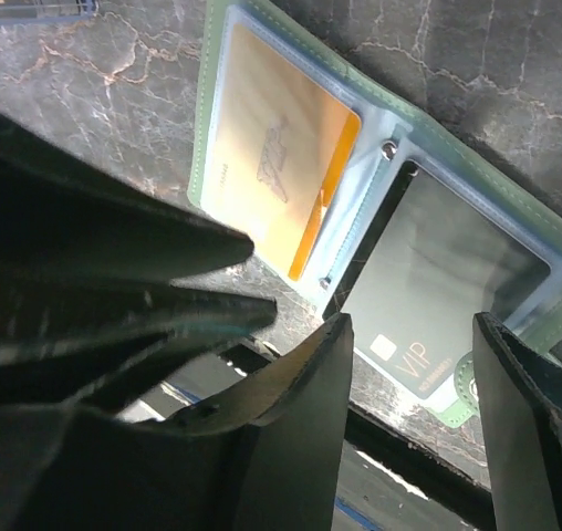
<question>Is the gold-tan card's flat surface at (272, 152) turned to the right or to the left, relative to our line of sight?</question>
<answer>To the left</answer>
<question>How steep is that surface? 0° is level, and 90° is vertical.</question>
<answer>1 deg</answer>
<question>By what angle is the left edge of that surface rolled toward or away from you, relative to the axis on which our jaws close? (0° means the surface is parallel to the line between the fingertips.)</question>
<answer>31 deg away from me</answer>
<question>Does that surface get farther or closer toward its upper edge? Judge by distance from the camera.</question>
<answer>Closer</answer>
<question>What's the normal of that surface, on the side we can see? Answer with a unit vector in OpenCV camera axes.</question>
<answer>[-0.69, 0.45, -0.56]</answer>
